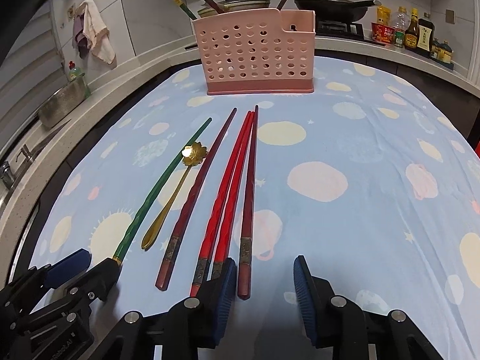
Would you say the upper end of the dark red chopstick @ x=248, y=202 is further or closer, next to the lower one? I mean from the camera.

further

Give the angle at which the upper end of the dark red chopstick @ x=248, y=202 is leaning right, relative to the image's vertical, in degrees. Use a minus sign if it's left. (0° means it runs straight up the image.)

4

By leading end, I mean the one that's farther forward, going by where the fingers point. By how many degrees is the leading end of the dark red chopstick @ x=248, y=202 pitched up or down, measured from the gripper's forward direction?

up by 39°

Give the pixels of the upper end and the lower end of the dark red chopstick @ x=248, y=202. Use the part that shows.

x=256, y=105 and x=243, y=299

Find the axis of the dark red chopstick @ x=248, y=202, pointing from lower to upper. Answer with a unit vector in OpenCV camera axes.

[0.08, -0.70, 0.70]

